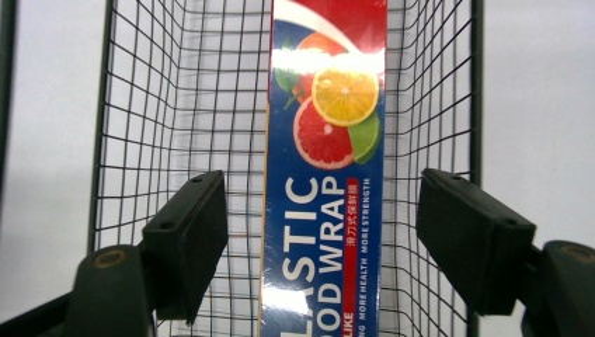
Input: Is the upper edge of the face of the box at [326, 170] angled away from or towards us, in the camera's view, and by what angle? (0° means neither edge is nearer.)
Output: Away from us by 2°
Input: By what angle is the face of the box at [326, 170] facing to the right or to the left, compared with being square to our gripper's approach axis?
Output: To the left by 6°
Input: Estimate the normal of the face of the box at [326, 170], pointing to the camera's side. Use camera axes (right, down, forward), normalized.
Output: [-0.08, -0.04, -1.00]
